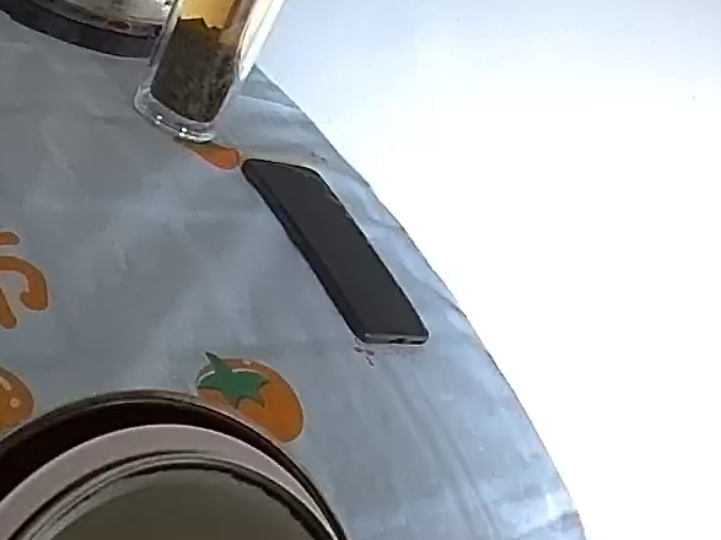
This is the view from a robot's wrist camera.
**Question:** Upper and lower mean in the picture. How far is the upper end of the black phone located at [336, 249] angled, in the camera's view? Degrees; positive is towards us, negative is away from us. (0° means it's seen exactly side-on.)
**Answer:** -29

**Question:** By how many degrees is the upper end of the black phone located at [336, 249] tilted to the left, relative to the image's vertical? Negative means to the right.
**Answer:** 36

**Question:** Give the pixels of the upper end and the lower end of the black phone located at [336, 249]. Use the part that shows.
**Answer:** [259, 149] and [406, 354]

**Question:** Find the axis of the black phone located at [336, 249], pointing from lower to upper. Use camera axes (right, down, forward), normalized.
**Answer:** (-0.51, -0.74, 0.44)

